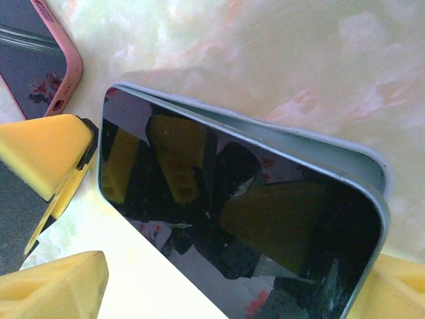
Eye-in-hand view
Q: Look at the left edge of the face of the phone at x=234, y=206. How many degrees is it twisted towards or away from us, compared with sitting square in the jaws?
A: Away by 41 deg
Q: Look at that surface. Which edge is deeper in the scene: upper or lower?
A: Lower
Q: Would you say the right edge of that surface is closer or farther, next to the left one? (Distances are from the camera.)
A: Closer
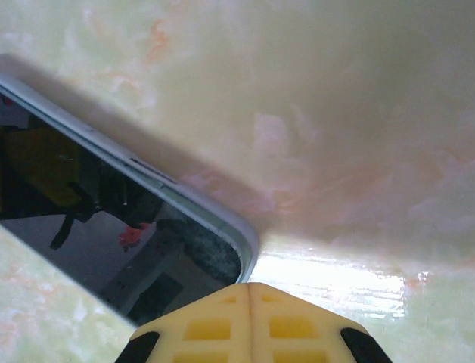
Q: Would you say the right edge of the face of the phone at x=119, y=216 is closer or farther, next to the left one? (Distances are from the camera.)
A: Closer
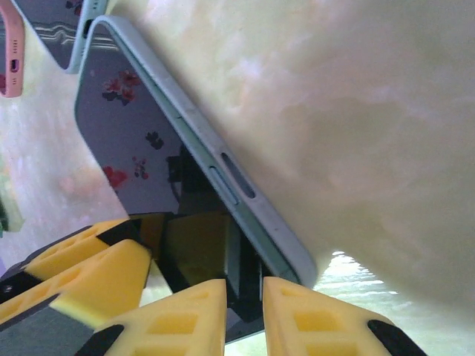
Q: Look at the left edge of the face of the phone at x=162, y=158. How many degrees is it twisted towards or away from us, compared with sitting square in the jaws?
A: Away by 39 deg
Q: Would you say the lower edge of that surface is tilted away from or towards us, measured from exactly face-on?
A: Away
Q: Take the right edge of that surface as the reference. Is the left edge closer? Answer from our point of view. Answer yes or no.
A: No
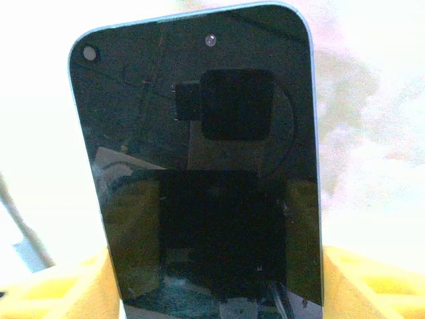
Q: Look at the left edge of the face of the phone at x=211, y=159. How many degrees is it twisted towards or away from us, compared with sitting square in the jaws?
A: Away by 2 deg
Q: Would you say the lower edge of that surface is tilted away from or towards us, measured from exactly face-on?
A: Away
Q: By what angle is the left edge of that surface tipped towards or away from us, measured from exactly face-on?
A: Away by 4 deg
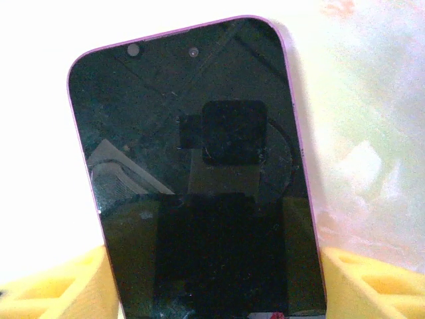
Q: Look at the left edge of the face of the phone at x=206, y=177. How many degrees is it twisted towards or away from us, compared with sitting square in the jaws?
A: 0 deg
